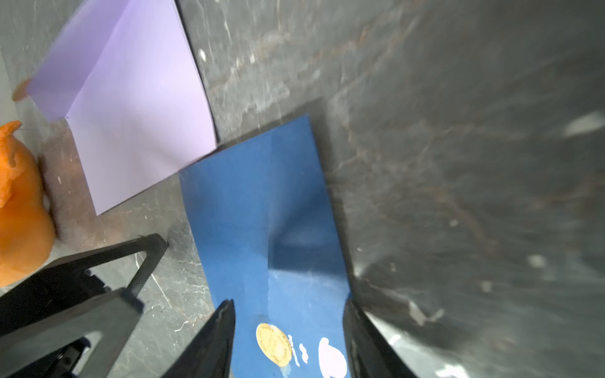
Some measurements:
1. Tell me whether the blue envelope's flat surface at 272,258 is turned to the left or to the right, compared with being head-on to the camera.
To the left
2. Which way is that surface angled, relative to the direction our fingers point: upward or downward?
Upward
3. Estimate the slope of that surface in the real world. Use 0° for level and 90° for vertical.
1°
